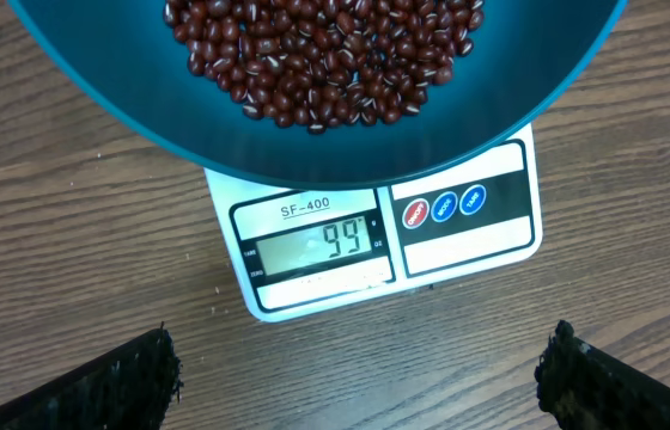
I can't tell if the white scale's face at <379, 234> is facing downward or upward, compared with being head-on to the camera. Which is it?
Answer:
Downward
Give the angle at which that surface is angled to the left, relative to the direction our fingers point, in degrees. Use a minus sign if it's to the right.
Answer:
-6
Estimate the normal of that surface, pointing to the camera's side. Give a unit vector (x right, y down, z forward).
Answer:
[0.03, 0.21, -0.98]
